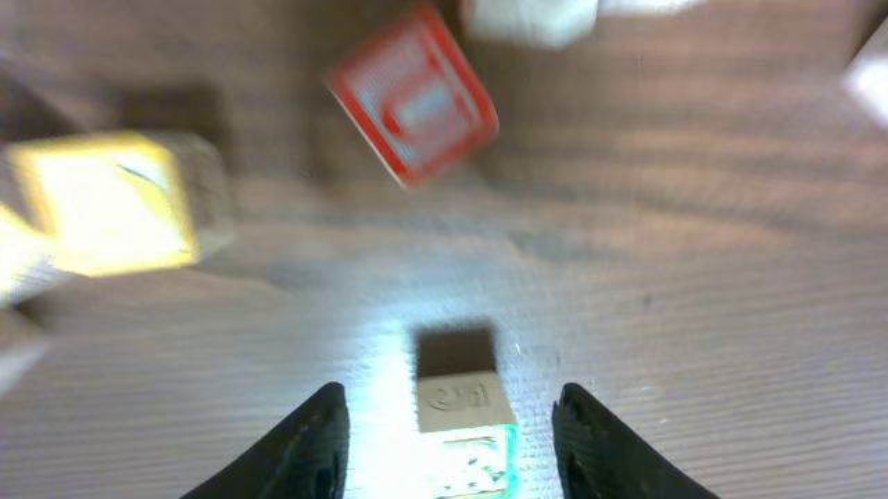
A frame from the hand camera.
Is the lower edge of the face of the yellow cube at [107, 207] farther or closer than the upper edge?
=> Farther.
